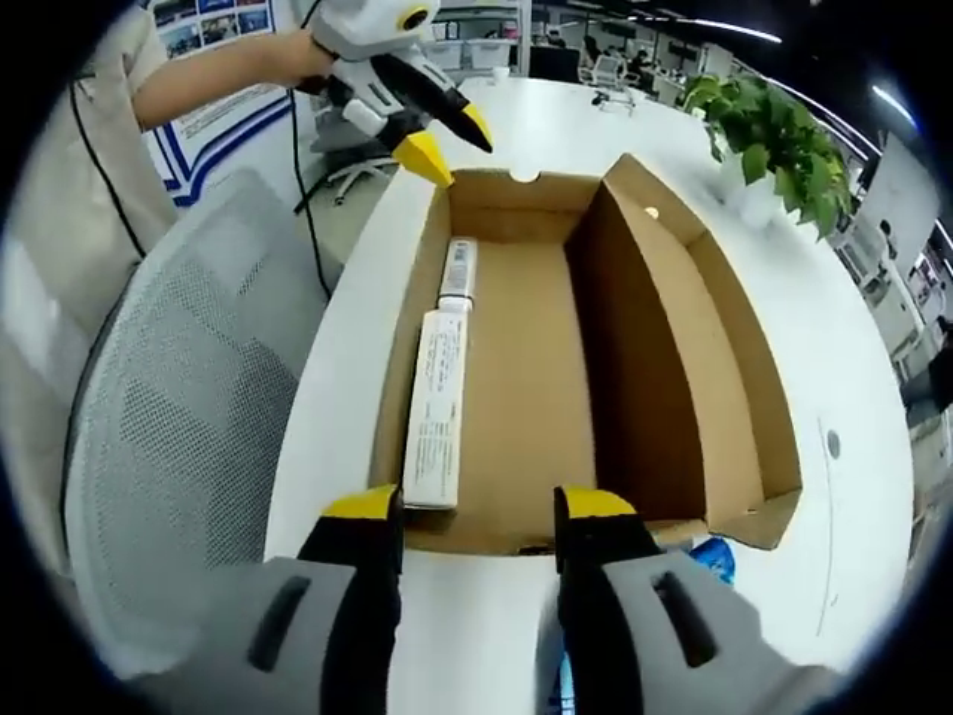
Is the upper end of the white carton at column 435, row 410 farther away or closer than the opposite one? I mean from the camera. farther away
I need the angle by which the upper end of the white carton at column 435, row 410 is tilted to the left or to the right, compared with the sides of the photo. 4° right
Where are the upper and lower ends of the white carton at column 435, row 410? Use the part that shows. column 444, row 311 and column 429, row 509
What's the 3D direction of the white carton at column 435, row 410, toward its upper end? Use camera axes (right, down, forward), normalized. (0.02, -0.86, 0.51)
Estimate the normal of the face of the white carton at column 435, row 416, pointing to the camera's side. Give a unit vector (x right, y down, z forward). (0.03, -0.51, -0.86)
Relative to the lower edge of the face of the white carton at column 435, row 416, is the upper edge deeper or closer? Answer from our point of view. deeper
